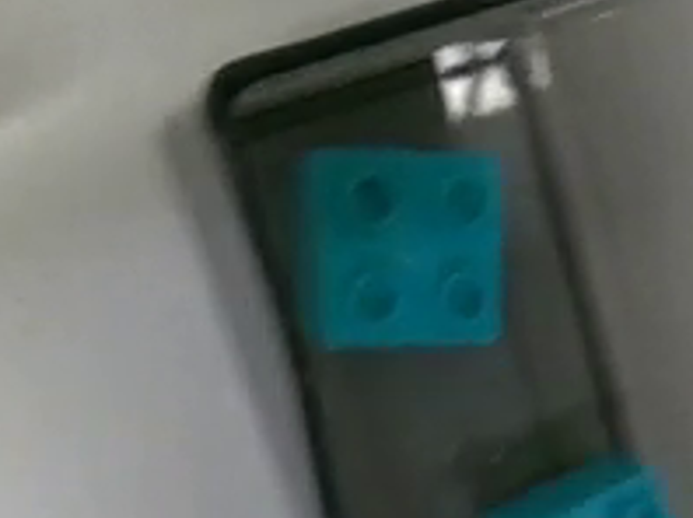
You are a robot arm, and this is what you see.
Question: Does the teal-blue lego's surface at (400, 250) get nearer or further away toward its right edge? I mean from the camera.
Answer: further away

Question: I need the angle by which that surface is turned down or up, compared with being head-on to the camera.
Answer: down by 1 deg

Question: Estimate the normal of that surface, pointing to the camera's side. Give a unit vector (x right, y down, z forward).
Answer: x=0.28, y=0.03, z=-0.96

